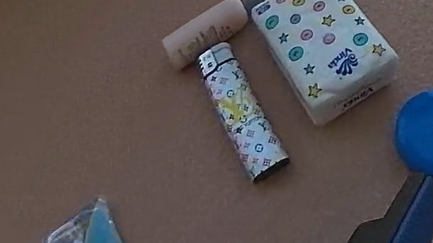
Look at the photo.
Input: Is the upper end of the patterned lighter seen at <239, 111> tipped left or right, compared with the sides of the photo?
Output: left
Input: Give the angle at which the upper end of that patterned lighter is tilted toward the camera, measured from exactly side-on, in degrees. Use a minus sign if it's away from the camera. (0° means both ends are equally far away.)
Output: -31
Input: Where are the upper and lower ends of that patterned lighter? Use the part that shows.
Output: <210, 48> and <273, 172>
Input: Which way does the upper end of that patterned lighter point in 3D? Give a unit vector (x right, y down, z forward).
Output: [-0.39, -0.76, 0.52]
